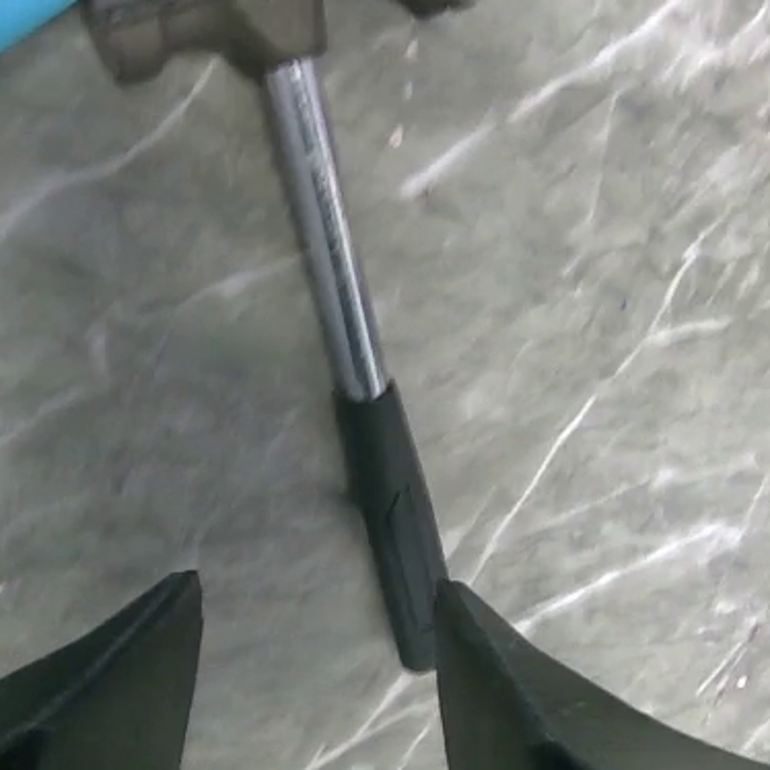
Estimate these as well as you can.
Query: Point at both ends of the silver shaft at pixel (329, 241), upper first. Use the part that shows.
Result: (285, 63) and (368, 400)
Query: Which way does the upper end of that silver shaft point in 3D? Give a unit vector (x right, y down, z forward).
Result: (-0.21, -0.88, -0.42)
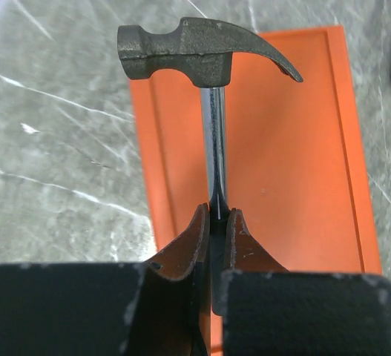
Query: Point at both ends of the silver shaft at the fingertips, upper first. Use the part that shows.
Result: (211, 87) and (219, 218)
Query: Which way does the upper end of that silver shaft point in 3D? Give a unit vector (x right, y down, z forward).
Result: (-0.09, -0.89, -0.45)
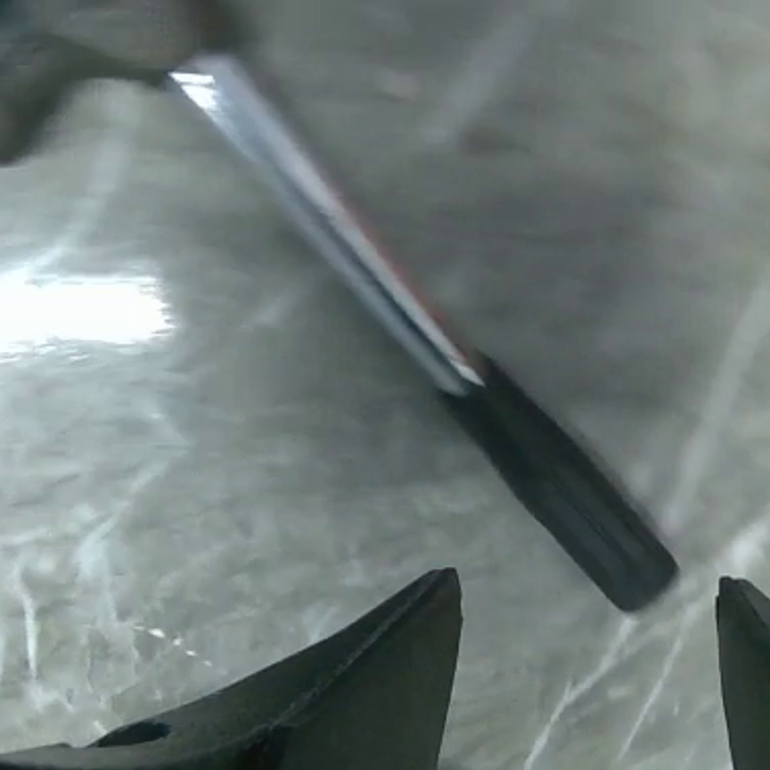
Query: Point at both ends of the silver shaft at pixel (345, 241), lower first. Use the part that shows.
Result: (467, 395) and (197, 55)
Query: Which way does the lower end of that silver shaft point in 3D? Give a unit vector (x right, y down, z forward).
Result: (0.59, 0.69, 0.43)
